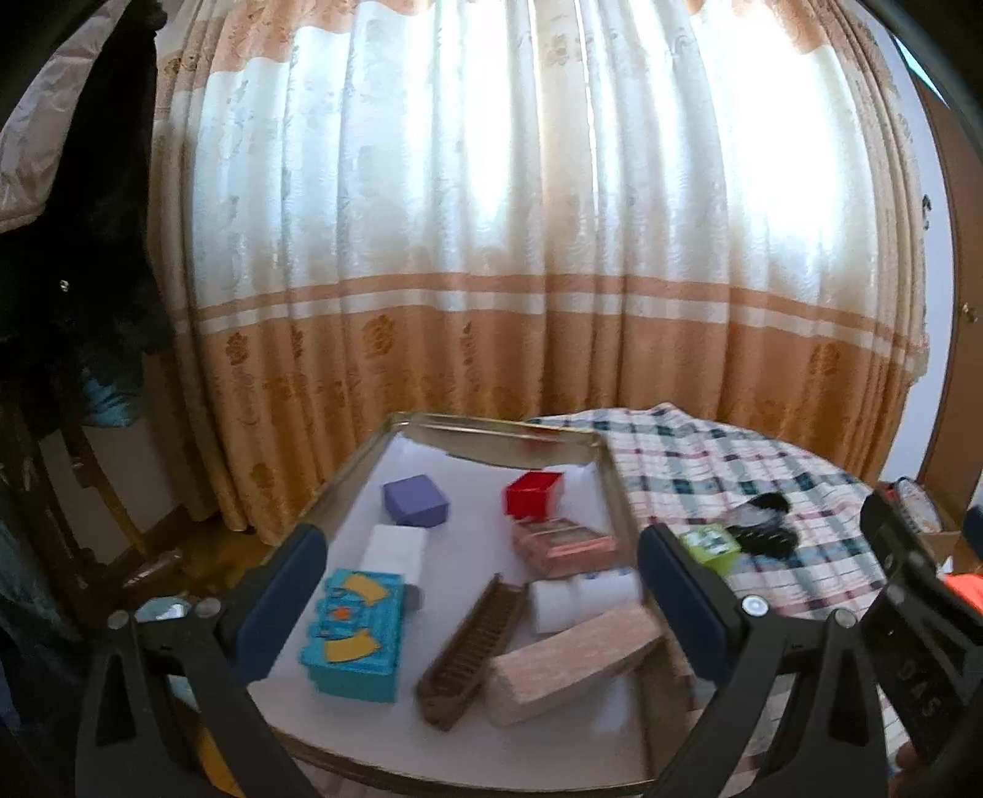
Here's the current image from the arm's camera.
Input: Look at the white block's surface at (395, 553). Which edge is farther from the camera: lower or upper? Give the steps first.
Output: Normal (right, down, forward): (0.08, -0.95, -0.32)
Result: upper
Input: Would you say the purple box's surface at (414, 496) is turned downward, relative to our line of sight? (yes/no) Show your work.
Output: Normal (right, down, forward): (0.15, -0.90, -0.41)
Result: no
